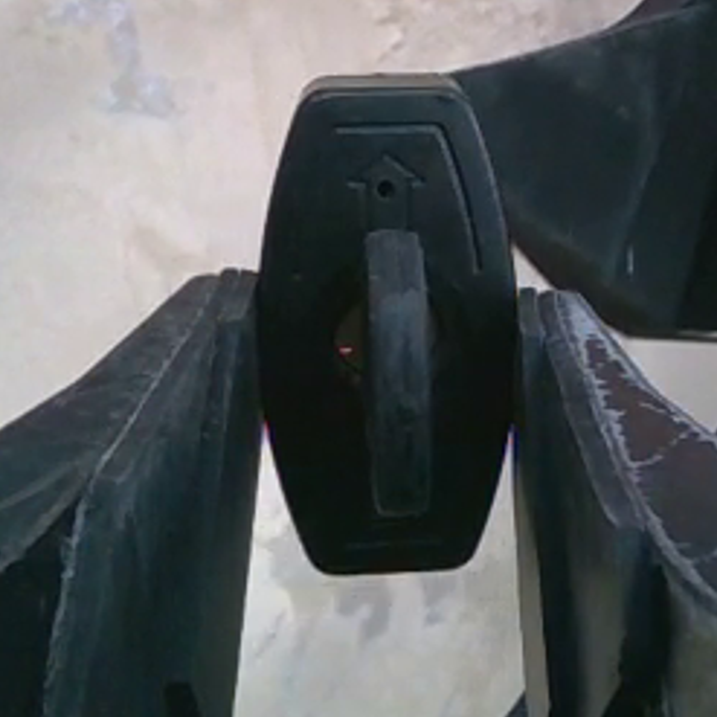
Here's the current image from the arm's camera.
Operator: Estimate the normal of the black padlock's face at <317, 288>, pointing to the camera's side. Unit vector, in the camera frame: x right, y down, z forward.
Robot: [-0.04, 0.21, -0.98]
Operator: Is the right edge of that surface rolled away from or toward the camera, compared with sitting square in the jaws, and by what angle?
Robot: 2 degrees away from the camera.
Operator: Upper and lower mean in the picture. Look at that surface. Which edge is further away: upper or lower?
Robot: The lower edge.
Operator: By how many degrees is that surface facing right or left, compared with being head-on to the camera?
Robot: 4 degrees left.
